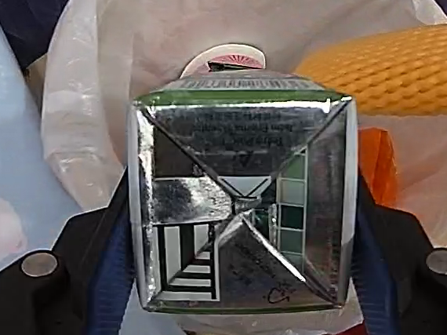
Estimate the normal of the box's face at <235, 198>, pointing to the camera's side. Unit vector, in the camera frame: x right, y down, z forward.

x=-0.02, y=0.07, z=-1.00

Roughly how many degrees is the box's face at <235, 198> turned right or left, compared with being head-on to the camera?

0°

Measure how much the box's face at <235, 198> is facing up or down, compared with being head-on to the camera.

down by 8°

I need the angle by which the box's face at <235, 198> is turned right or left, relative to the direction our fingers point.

0°

